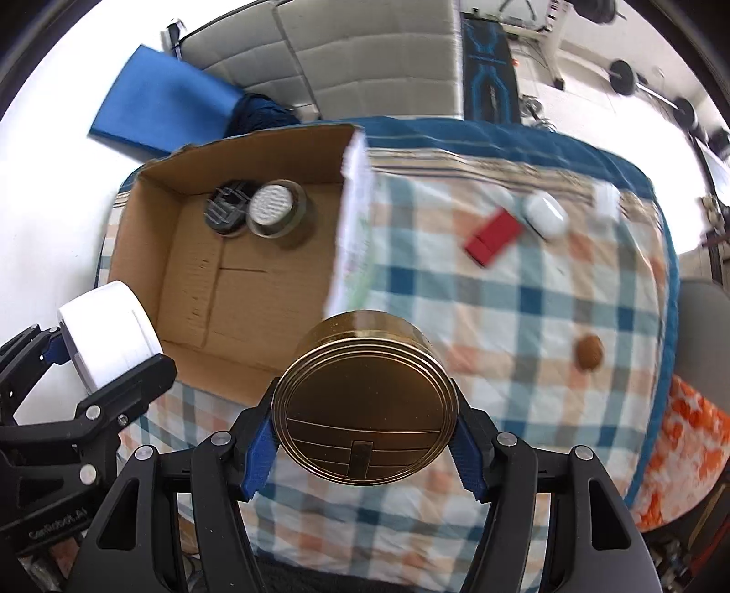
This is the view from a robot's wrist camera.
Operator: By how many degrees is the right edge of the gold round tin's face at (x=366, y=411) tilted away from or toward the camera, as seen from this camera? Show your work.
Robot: Normal (right, down, forward): [-0.02, 0.17, -0.98]
Result: 1° toward the camera.
